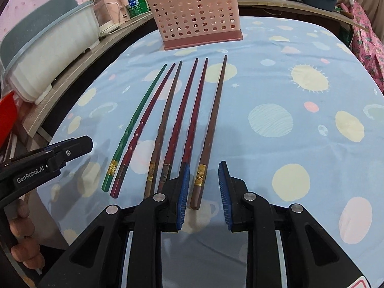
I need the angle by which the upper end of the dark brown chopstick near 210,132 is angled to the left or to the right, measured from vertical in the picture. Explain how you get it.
Ends: upper 226,54; lower 193,209
Result: right by 12 degrees
